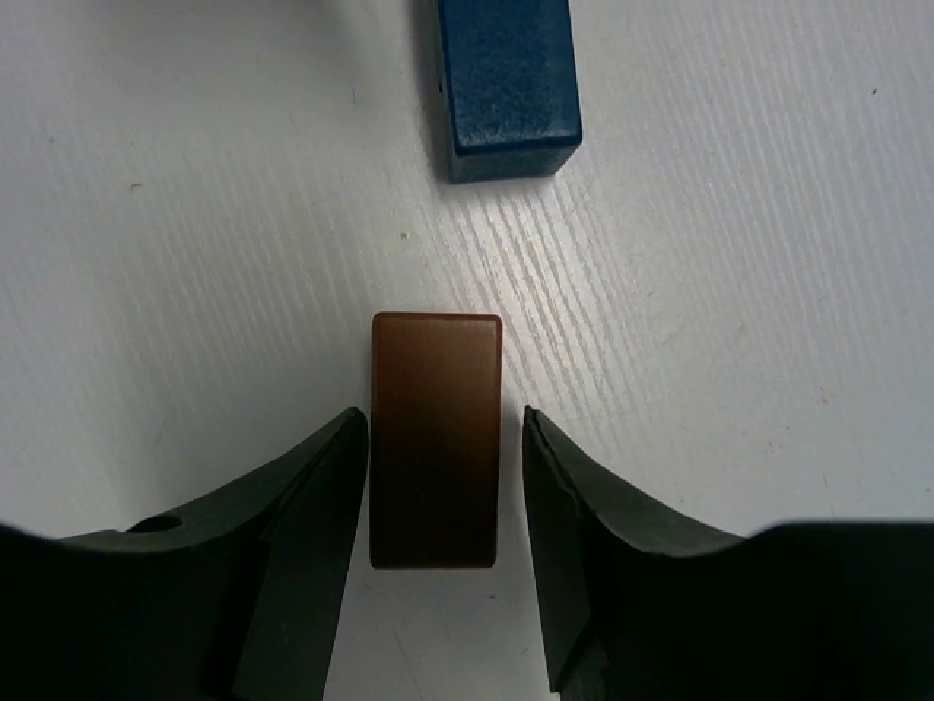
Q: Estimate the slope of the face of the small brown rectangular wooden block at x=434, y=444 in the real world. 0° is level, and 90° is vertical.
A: 2 degrees.
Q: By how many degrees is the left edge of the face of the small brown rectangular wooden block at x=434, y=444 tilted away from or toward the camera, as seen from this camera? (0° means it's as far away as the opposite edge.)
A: 2 degrees toward.
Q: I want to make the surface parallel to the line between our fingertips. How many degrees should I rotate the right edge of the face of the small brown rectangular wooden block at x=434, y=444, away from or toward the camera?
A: Turn it 5 degrees toward the camera.
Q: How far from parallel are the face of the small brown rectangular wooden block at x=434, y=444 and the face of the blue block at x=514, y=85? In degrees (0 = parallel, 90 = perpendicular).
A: 2 degrees.
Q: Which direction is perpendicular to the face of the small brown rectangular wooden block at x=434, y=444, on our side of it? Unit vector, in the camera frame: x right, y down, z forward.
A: x=0.09, y=0.02, z=-1.00
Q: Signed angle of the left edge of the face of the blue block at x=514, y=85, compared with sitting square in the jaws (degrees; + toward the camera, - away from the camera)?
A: 5
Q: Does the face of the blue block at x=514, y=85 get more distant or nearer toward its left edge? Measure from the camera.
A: Nearer.
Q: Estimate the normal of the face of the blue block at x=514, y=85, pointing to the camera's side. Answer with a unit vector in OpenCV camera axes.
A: x=0.09, y=0.06, z=-0.99
